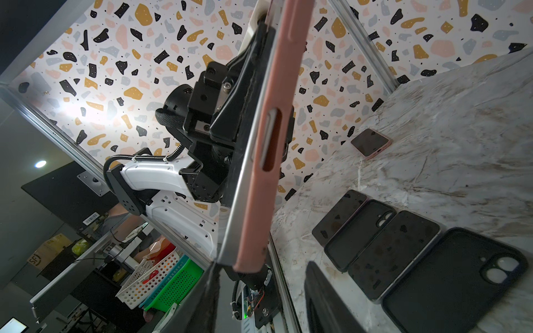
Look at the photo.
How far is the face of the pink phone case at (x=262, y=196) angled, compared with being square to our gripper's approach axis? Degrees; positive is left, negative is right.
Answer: -18
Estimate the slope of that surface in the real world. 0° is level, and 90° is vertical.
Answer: 85°.
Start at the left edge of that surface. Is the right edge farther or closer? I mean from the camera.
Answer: Farther.
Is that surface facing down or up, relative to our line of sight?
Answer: Down.
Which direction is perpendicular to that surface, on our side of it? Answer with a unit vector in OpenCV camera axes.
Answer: (0.32, 0.10, -0.94)
